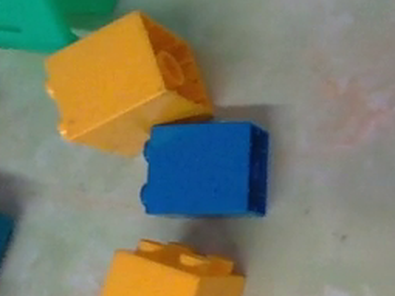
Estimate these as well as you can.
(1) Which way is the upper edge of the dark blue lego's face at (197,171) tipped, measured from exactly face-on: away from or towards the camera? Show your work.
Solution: Normal (right, down, forward): (-0.50, -0.18, -0.85)
Result: Away.
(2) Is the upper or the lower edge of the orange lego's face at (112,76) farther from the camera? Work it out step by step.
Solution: Normal (right, down, forward): (-0.51, -0.16, -0.84)
Result: Upper.
